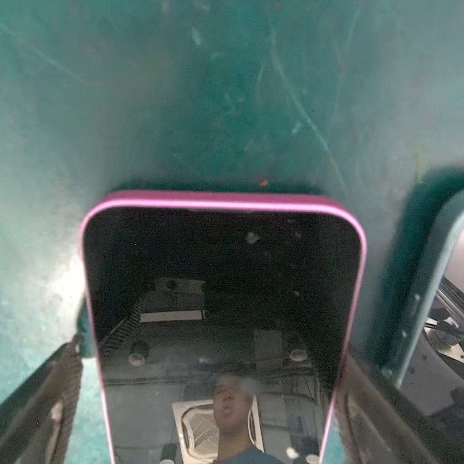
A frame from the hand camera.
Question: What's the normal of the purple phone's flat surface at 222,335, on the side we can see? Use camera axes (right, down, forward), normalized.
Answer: [0.06, 0.27, -0.96]

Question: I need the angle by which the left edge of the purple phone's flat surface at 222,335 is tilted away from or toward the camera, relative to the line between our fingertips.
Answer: Away by 2 degrees.

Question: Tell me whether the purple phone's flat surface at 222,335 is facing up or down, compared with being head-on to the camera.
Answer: Down.

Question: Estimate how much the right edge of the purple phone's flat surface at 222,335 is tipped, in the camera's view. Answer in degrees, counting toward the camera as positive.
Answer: -2

